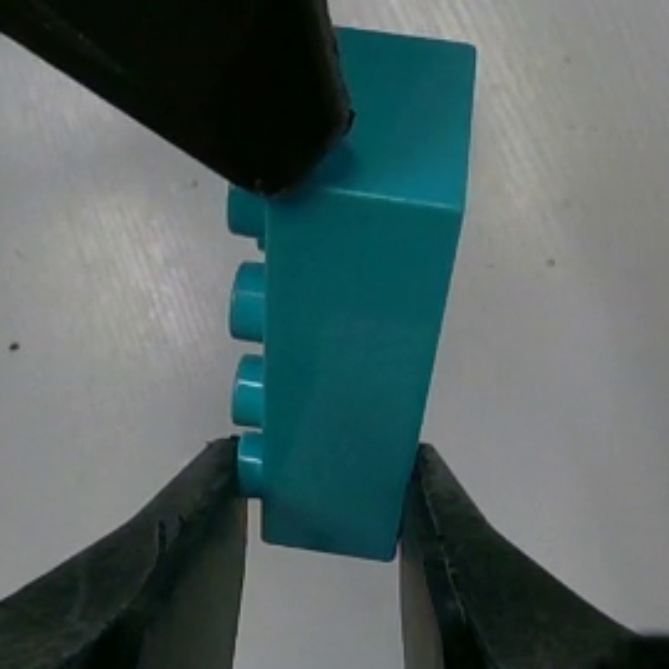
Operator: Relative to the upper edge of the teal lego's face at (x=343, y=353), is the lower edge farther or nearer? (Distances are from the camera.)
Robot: Farther.
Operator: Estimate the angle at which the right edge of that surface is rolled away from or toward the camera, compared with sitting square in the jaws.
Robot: 5° toward.
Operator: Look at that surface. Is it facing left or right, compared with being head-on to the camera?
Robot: Left.
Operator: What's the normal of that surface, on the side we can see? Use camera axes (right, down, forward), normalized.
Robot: (-0.11, 0.70, -0.70)
